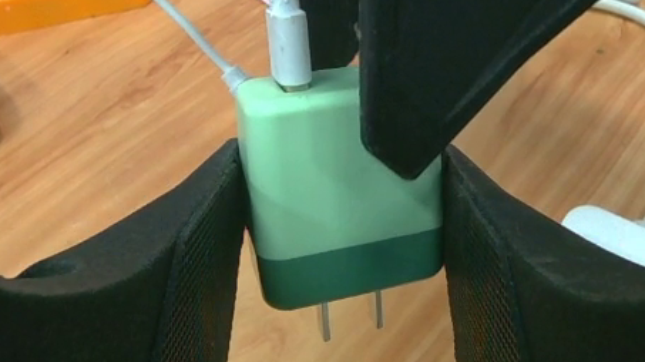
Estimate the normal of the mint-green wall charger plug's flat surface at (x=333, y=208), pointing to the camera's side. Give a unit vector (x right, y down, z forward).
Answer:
x=0.12, y=0.33, z=-0.94
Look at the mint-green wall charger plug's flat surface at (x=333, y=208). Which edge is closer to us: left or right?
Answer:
Left
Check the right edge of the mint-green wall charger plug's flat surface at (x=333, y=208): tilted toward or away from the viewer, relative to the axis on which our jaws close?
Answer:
Away
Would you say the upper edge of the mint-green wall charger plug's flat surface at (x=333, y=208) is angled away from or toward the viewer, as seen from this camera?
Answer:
Toward
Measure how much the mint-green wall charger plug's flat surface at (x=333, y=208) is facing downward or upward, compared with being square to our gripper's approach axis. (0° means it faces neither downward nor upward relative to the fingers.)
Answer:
Up by 40°
